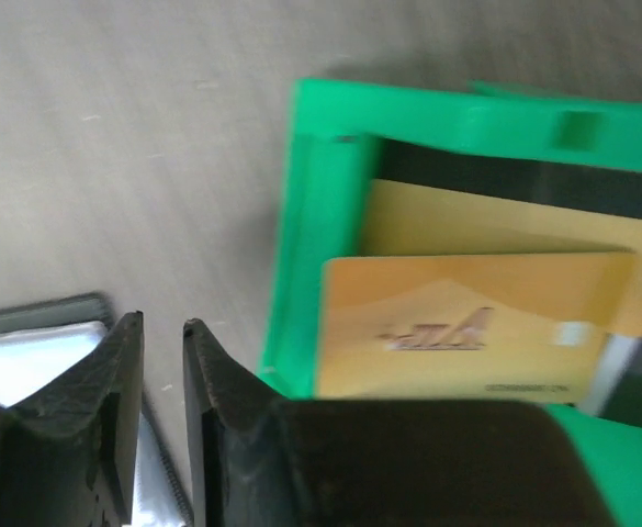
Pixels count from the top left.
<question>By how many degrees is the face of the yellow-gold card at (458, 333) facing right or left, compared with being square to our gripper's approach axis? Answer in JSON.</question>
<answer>{"direction": "left", "degrees": 5}</answer>
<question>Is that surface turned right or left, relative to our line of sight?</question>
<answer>right</answer>
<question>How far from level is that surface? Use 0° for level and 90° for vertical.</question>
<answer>17 degrees</answer>
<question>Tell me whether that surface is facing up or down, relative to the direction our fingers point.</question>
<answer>up</answer>
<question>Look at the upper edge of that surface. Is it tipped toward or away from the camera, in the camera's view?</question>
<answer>toward</answer>
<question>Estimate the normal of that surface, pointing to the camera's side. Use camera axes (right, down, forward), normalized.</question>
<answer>[0.21, 0.39, -0.90]</answer>
